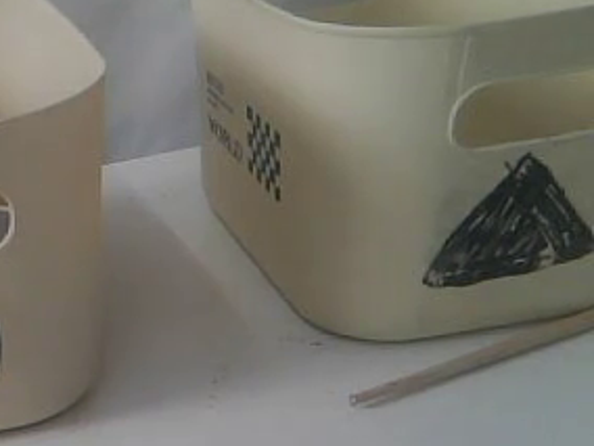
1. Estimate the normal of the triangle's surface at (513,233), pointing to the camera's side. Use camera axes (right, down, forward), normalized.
x=0.36, y=0.46, z=-0.82
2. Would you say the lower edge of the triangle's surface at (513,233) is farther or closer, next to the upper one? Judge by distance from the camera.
farther
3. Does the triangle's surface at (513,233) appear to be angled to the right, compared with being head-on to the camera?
yes
